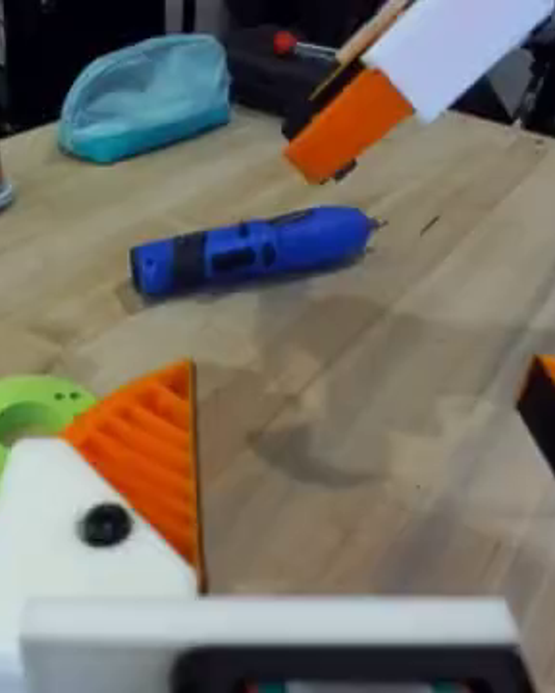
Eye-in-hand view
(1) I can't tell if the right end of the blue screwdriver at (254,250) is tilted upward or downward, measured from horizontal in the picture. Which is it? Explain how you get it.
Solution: Ends: right (382,227); left (131,273)
Result: upward
